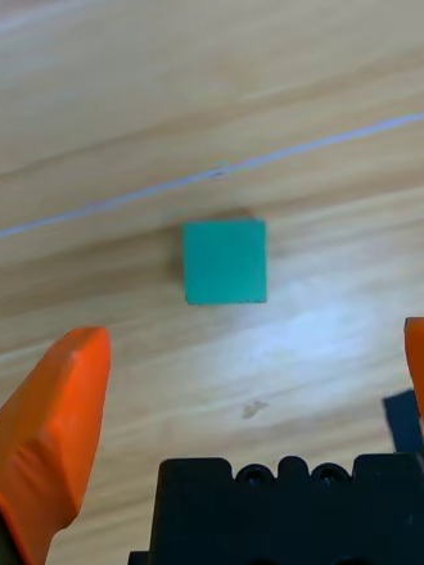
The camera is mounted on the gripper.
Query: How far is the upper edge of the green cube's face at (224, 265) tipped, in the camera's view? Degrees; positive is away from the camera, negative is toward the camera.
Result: -3
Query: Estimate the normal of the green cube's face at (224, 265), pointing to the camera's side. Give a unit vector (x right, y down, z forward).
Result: x=-0.01, y=0.08, z=-1.00
